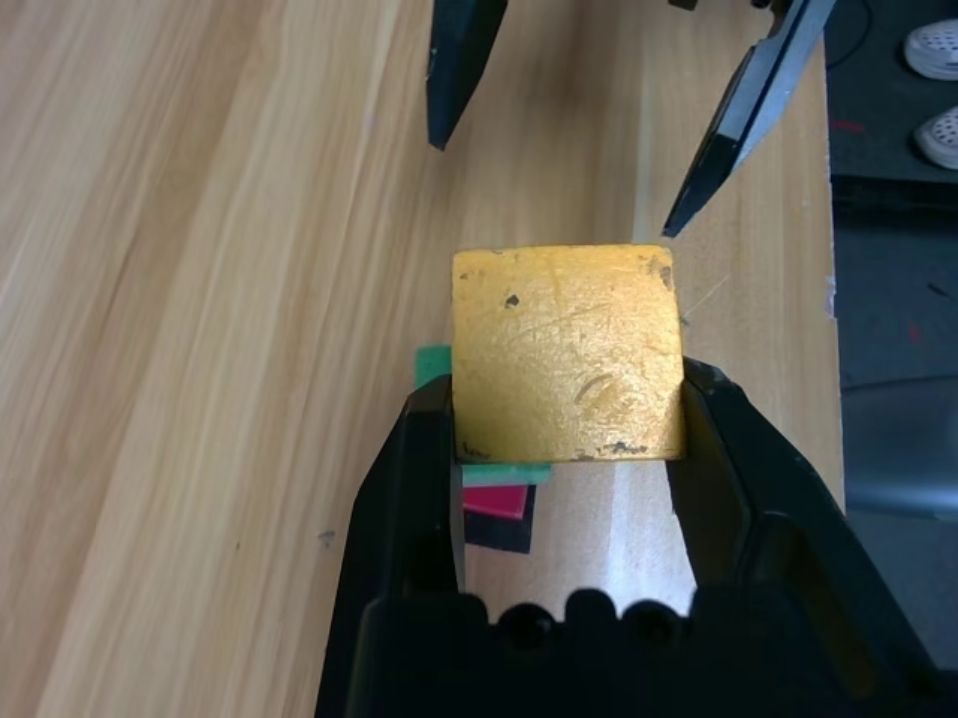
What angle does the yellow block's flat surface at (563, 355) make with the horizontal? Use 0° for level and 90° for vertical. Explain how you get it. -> Normal (right, down, forward): x=-0.03, y=-0.16, z=-0.99
Up: x=-0.08, y=-0.29, z=-0.95
Result: 8°
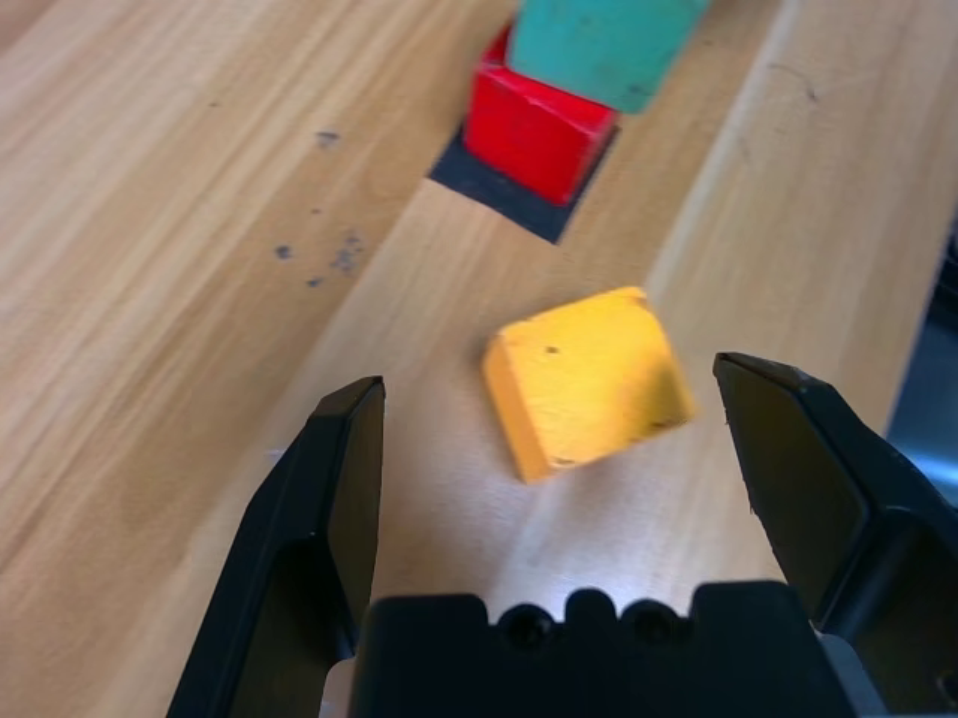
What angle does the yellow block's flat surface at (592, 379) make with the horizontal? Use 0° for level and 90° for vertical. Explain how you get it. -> Normal (right, down, forward): x=0.10, y=-0.26, z=-0.96
Up: x=0.10, y=-0.25, z=-0.96
Result: 1°
